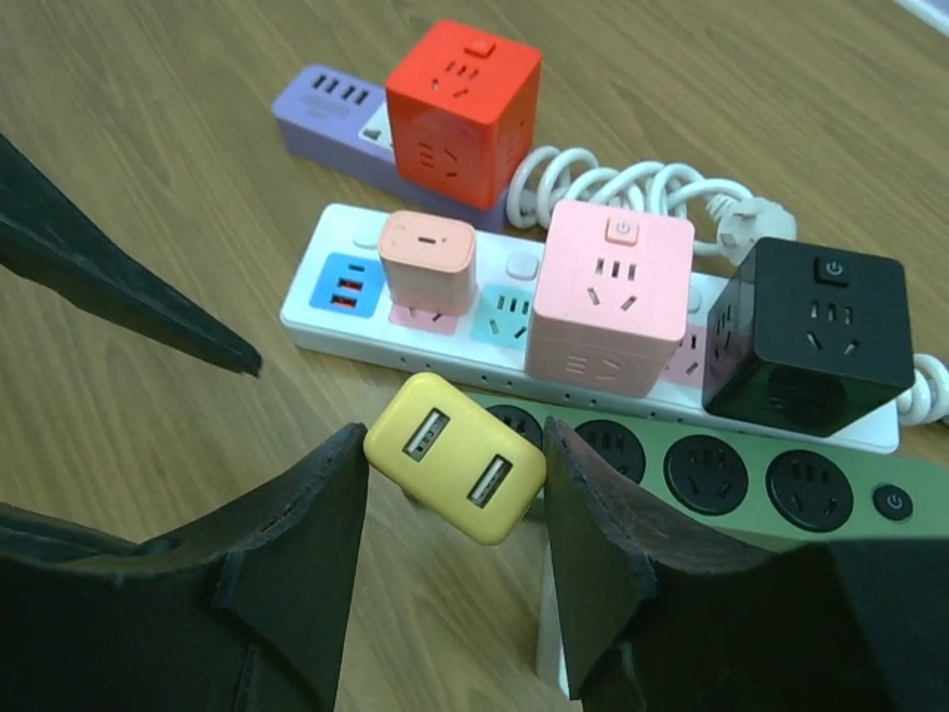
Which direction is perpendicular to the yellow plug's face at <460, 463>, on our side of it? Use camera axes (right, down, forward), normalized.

(0.11, -0.19, -0.98)

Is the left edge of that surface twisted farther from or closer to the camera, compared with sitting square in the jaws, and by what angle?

7° closer

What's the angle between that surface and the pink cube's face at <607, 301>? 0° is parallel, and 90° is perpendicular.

16°

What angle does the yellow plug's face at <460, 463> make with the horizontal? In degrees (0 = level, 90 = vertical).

16°

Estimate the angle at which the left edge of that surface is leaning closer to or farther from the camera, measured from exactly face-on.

5° closer

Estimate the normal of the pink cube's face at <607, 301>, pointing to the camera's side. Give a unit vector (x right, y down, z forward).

(-0.03, -0.42, -0.91)

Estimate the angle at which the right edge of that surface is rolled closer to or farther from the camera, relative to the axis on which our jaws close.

1° closer

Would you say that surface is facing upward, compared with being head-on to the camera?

yes

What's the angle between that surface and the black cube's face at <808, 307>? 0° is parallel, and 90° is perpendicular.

1°

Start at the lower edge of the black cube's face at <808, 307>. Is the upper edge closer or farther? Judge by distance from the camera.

farther

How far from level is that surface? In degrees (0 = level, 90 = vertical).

1°

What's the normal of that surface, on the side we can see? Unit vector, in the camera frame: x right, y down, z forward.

(-0.04, -0.43, -0.90)

